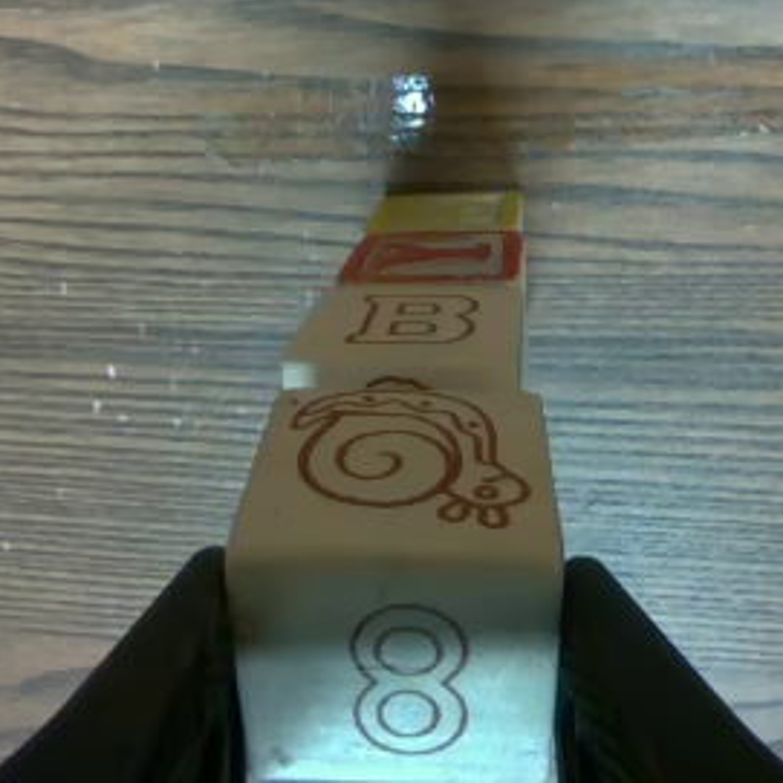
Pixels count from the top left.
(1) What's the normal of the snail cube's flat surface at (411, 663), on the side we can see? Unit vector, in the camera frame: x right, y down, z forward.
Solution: (-0.07, 0.41, -0.91)
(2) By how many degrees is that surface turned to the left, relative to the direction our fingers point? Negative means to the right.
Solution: 2
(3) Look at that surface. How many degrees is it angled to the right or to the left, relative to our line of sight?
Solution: To the left by 4°
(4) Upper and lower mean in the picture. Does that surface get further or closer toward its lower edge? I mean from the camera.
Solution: Further
